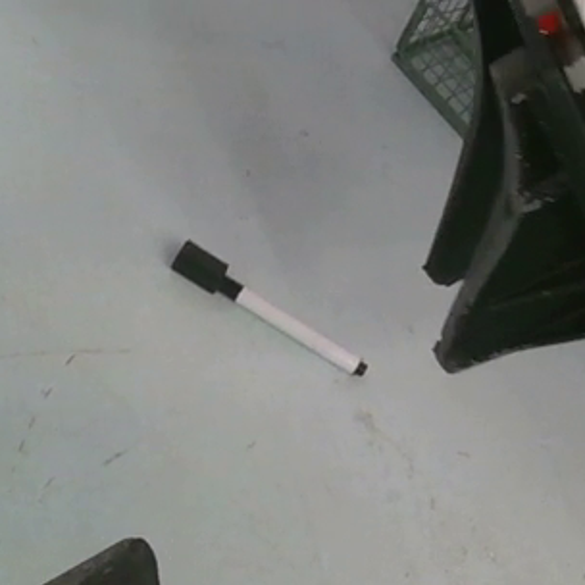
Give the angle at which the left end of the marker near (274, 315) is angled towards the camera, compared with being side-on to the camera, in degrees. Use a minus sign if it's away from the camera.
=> 4
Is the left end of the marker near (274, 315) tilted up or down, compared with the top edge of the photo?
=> Up
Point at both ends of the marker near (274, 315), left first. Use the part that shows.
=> (178, 254) and (365, 373)
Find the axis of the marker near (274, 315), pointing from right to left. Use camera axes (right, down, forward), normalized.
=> x=-0.84, y=-0.53, z=-0.07
